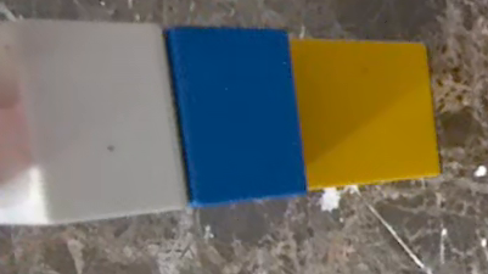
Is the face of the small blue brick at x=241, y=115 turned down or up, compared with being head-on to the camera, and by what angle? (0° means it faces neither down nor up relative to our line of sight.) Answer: 3° up
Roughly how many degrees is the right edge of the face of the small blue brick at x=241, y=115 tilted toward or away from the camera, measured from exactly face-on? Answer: 32° away from the camera
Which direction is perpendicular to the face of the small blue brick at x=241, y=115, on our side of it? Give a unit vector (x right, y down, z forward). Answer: (0.53, -0.03, -0.85)
